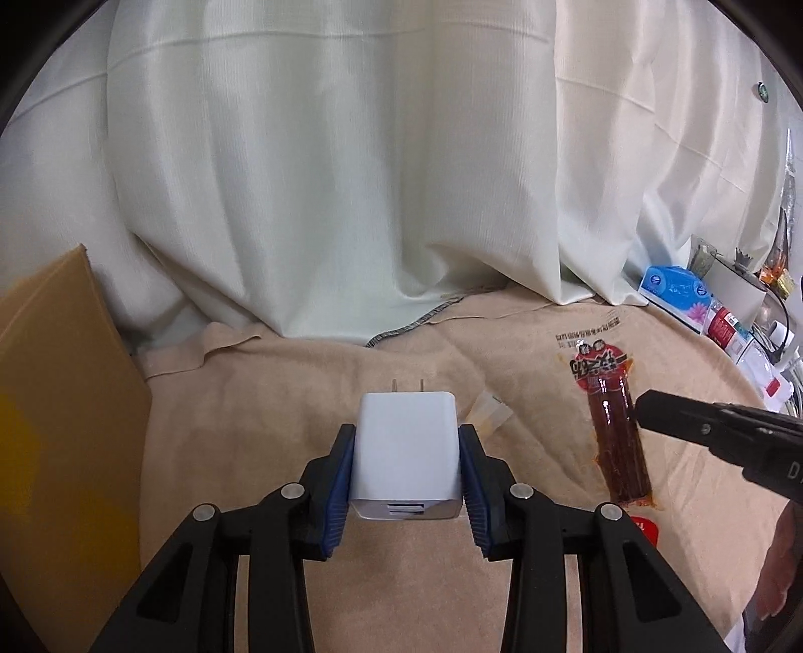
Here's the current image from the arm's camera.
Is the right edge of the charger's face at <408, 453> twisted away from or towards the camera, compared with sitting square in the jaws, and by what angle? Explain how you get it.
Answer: Normal (right, down, forward): (-0.04, -0.73, -0.68)
Line between the fingertips: (1.00, 0.01, -0.01)
Result: 2° towards the camera.
